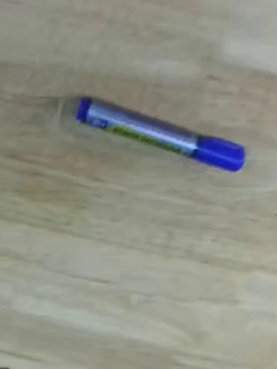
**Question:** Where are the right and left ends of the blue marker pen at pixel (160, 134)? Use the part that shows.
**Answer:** (244, 161) and (76, 108)

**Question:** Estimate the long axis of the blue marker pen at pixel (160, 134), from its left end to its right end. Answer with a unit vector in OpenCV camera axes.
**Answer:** [0.94, 0.29, 0.17]

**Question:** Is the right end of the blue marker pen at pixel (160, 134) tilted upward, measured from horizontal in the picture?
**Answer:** No

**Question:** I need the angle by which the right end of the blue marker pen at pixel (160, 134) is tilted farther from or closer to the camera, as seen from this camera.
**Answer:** Farther by 10°

